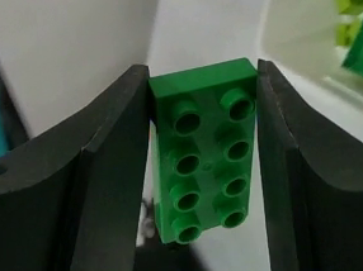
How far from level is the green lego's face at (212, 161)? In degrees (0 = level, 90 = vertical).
87 degrees.

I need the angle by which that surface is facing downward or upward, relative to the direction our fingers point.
24 degrees up.

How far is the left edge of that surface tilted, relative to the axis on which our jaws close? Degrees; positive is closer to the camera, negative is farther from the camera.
18

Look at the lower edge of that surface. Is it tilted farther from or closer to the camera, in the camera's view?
Farther.

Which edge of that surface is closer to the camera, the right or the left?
Left.

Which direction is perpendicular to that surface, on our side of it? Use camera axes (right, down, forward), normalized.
[0.24, 0.62, -0.75]

